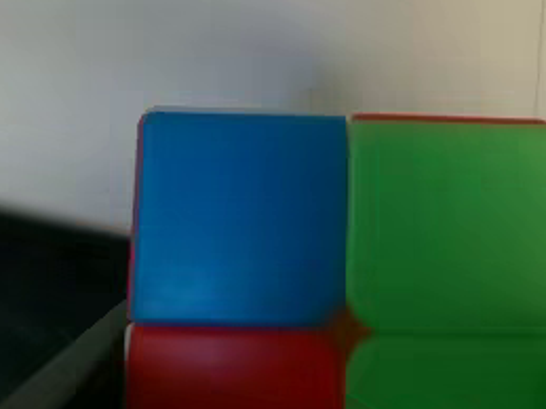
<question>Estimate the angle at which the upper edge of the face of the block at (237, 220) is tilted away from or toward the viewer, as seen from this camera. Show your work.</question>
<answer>Normal (right, down, forward): (-0.05, -0.07, -1.00)
Result: 3° away from the viewer</answer>
